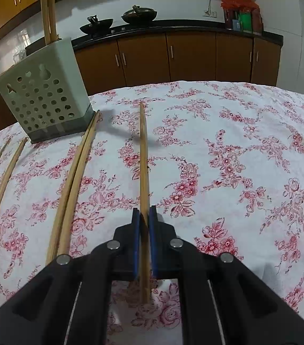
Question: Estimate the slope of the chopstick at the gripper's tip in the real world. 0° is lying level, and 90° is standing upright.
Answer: 0 degrees

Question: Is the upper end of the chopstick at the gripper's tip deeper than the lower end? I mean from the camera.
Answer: yes

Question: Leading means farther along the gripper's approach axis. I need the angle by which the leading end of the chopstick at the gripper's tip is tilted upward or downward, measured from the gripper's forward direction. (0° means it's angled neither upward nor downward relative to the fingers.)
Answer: 35 degrees upward

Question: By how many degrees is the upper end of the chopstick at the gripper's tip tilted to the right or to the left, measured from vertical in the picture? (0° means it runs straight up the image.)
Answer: 1 degree to the left

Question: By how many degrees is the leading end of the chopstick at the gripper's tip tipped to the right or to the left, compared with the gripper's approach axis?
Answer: 1 degree to the left

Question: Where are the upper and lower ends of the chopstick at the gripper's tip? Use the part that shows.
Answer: [143, 102] and [145, 303]

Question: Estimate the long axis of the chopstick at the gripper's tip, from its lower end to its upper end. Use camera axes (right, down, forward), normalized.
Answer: [-0.04, -0.76, 0.65]

